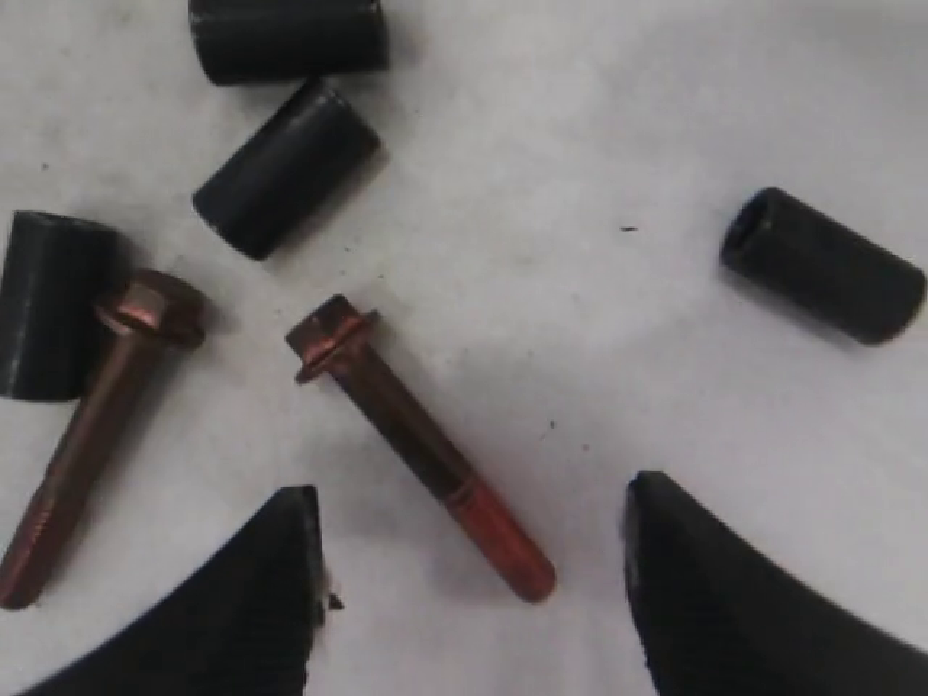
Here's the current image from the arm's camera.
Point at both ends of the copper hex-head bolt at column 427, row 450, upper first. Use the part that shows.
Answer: column 312, row 313 and column 549, row 595
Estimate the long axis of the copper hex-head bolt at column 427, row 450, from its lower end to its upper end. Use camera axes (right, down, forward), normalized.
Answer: (-0.63, -0.77, -0.13)
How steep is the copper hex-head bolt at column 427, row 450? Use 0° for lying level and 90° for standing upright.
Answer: 3°
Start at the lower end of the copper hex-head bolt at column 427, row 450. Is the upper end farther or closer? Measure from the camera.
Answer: closer
